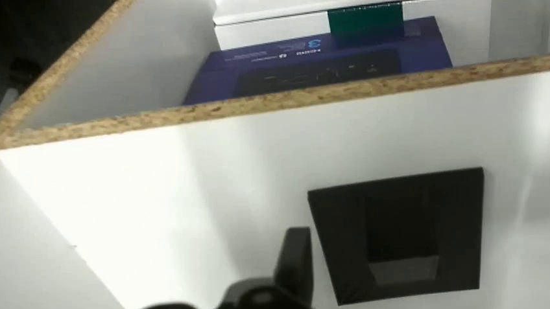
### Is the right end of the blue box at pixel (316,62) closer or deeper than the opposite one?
Closer

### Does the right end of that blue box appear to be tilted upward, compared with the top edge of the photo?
Yes

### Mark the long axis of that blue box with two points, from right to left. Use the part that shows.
(449,42) and (178,83)

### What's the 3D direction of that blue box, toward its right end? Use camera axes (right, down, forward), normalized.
x=0.96, y=-0.15, z=-0.25

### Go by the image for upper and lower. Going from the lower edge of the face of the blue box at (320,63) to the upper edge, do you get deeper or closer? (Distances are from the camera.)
Deeper

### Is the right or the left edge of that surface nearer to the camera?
Right

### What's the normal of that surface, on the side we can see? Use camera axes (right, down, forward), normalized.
x=-0.26, y=-0.81, z=-0.52

